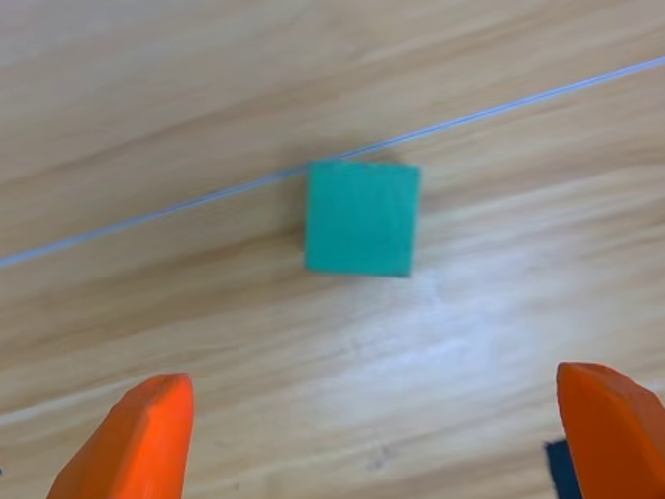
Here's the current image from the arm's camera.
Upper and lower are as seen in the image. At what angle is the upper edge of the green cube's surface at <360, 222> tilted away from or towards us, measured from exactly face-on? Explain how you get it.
Normal (right, down, forward): x=0.01, y=0.11, z=-0.99
Result: 4° towards us
